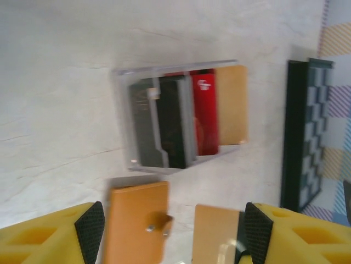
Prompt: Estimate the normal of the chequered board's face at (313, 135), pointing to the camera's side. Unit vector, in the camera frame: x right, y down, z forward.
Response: x=0.67, y=0.11, z=-0.74

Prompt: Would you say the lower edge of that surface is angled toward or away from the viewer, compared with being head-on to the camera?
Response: Away.

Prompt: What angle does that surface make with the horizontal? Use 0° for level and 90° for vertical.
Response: 0 degrees.

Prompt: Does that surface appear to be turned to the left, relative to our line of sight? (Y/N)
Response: N

